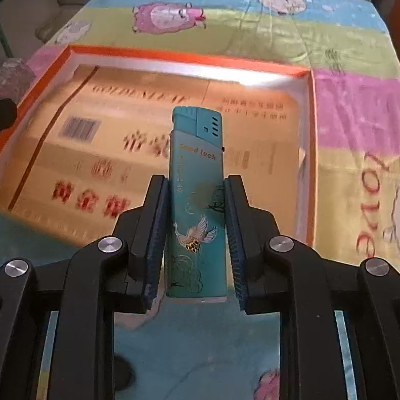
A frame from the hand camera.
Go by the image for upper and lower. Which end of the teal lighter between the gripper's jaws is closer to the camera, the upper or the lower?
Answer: lower
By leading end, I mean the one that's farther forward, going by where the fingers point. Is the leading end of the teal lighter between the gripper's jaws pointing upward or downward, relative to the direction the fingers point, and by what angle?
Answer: up by 43 degrees
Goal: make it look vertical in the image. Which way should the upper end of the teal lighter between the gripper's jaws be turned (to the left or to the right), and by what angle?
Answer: 0 degrees
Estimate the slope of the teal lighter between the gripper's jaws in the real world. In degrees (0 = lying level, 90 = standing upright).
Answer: 14 degrees
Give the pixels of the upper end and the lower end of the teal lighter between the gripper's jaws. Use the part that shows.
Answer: (x=197, y=106) and (x=196, y=299)
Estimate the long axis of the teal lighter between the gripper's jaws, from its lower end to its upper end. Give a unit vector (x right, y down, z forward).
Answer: (0.00, -0.97, 0.24)
